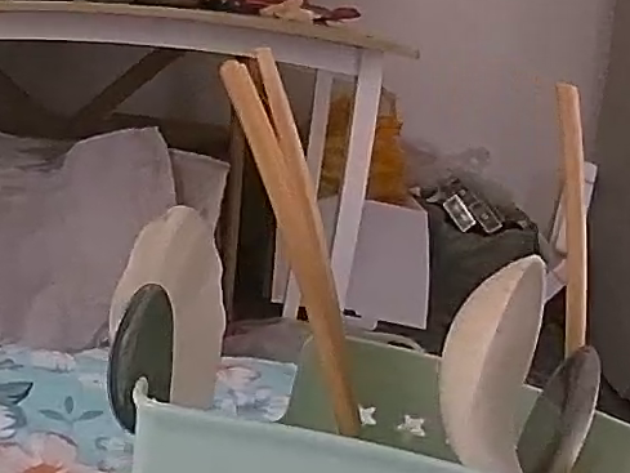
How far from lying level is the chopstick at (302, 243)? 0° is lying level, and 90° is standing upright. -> 64°
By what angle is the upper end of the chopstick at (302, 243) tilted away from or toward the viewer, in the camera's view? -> 16° toward the viewer
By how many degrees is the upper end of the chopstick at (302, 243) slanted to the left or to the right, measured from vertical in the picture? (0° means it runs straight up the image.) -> 18° to the left
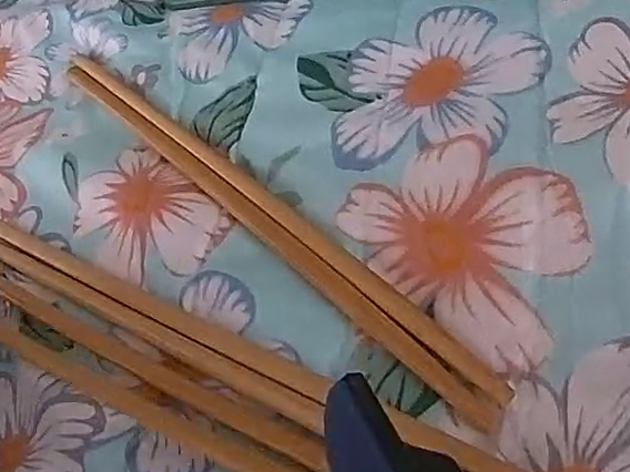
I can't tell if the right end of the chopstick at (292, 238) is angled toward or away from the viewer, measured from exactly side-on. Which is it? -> toward the viewer
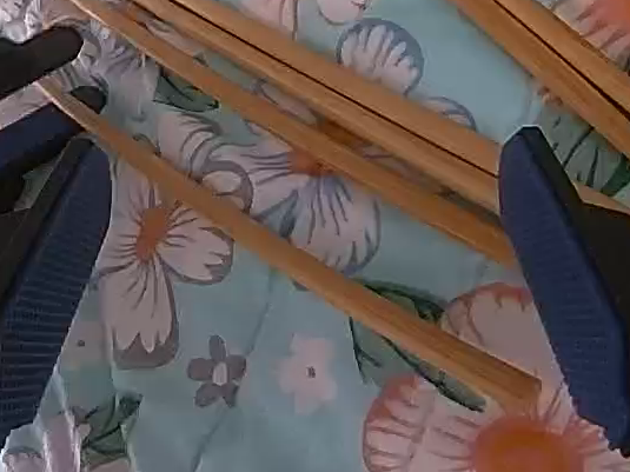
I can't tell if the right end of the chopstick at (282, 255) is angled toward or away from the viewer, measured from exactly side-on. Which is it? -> toward the viewer
